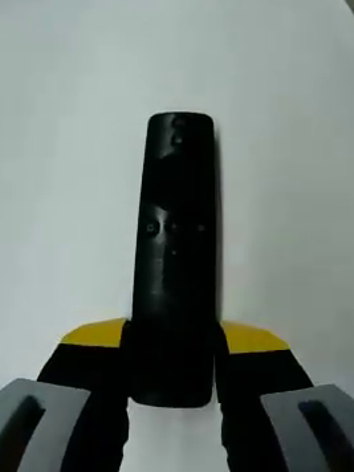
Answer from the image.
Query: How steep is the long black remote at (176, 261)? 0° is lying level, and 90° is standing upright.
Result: 0°
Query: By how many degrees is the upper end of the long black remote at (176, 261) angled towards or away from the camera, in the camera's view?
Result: 10° away
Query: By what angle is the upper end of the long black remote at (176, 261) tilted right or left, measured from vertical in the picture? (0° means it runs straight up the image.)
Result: 3° right
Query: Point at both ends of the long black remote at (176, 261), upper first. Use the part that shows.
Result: (184, 112) and (168, 407)
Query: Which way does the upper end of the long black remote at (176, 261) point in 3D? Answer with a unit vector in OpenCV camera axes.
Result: (0.05, -0.98, 0.21)
